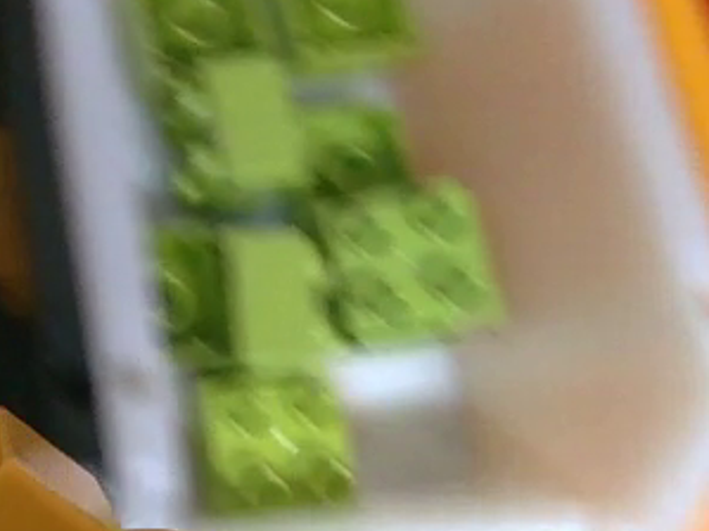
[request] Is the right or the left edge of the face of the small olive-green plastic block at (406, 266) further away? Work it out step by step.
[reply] Normal (right, down, forward): x=0.17, y=-0.01, z=-0.98
Result: right
